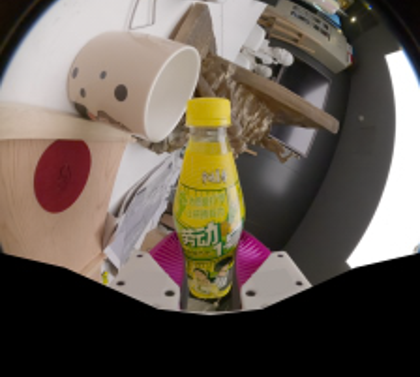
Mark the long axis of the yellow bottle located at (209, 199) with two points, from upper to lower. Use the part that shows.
(210, 98) and (209, 297)
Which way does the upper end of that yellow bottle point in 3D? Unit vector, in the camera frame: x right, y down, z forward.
x=0.01, y=-0.96, z=-0.26
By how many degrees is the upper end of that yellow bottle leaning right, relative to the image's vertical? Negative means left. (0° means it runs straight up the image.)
0
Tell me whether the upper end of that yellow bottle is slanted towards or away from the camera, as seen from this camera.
Towards.
